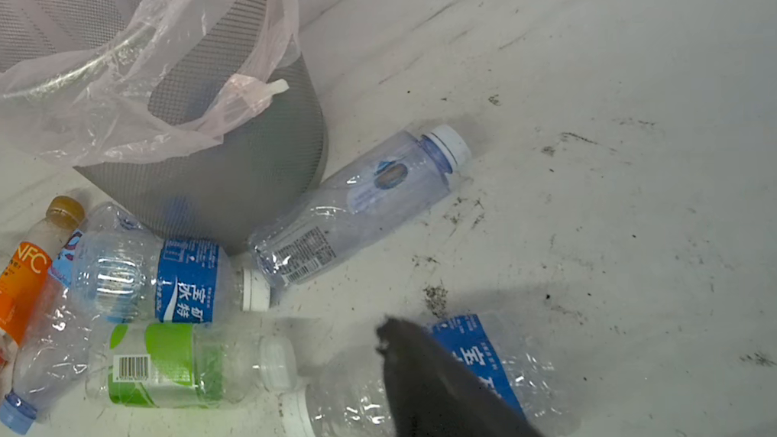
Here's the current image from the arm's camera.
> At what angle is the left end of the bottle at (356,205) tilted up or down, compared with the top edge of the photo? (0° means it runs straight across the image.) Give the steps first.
Ends: left (261,271); right (458,134)
Result: 35° down
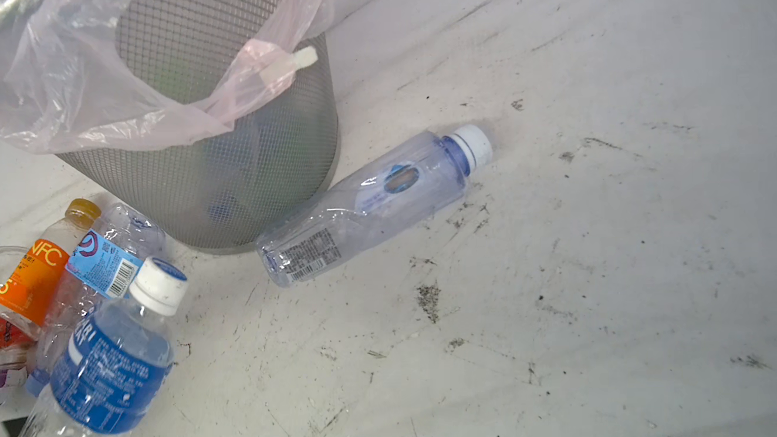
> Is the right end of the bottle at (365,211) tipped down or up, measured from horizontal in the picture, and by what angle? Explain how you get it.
Ends: right (486,136); left (267,271)
Result: 31° up
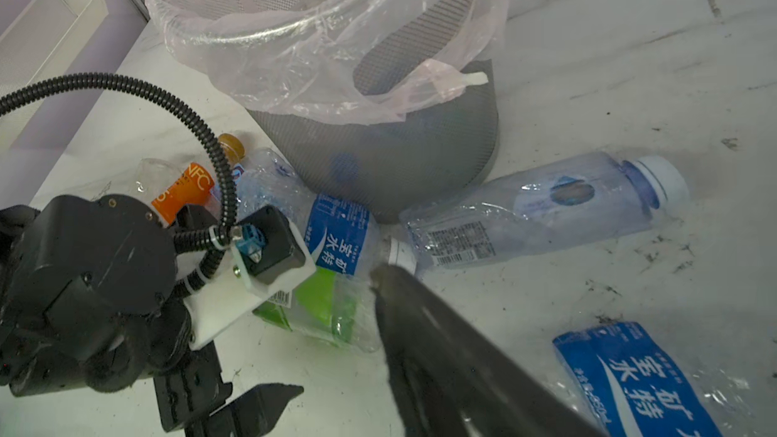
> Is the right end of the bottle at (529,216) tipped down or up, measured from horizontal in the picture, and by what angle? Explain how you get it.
Ends: right (681,176); left (412,247)
Result: 15° up
